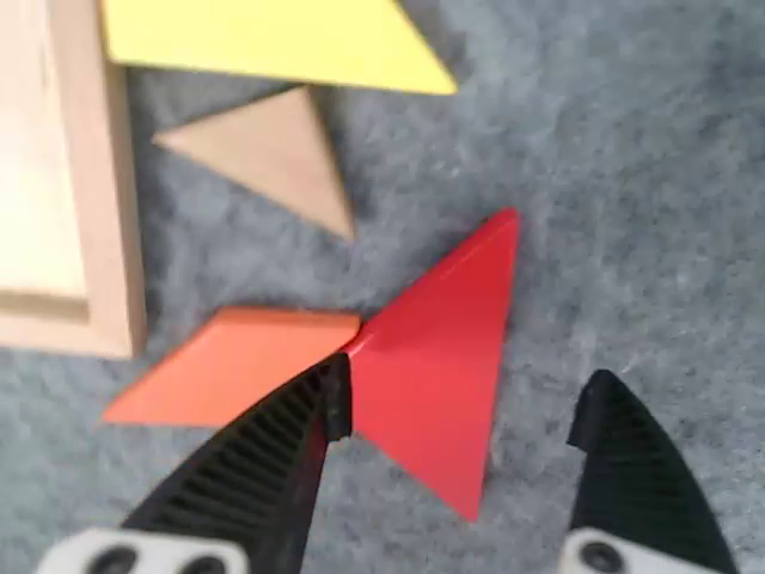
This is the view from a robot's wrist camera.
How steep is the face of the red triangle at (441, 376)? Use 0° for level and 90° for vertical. 3 degrees.
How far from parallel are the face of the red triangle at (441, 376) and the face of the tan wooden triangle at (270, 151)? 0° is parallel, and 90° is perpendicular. 4 degrees.
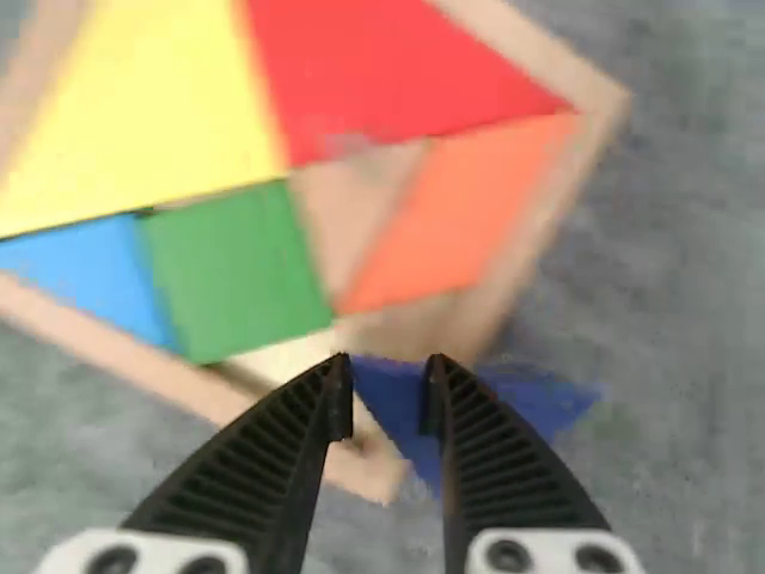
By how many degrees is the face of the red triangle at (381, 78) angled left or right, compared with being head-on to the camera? Right by 5 degrees.
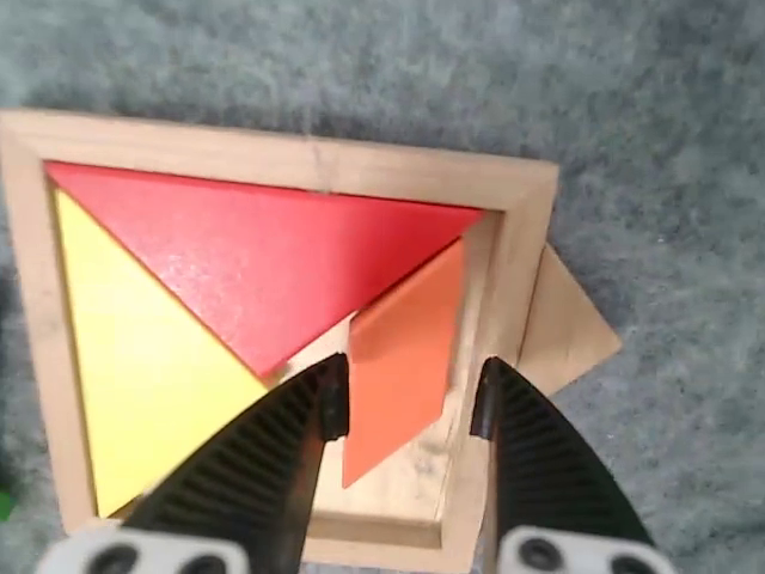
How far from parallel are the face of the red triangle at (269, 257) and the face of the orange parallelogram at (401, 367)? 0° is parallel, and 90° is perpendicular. 3 degrees.
